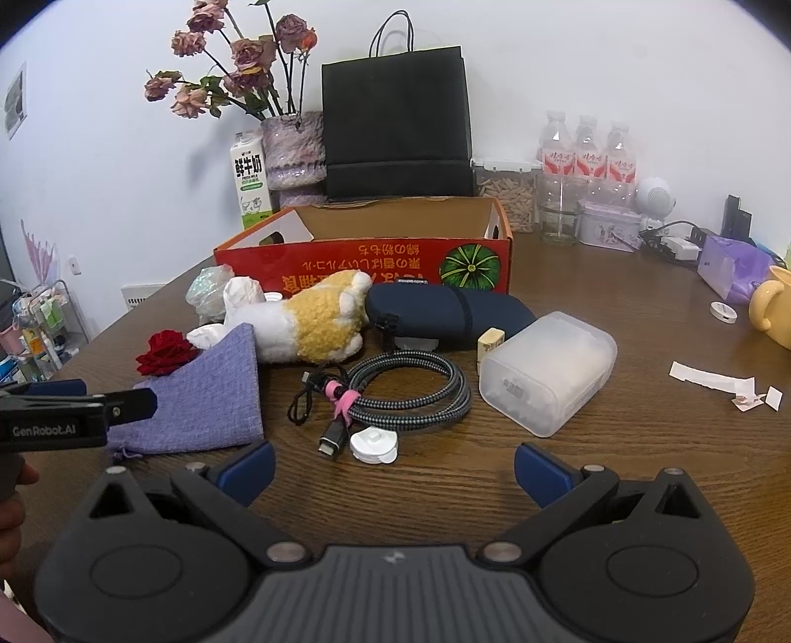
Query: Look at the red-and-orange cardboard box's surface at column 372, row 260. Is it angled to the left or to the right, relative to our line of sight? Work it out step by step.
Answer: Normal (right, down, forward): [-0.17, 0.52, -0.84]
Result: Left.
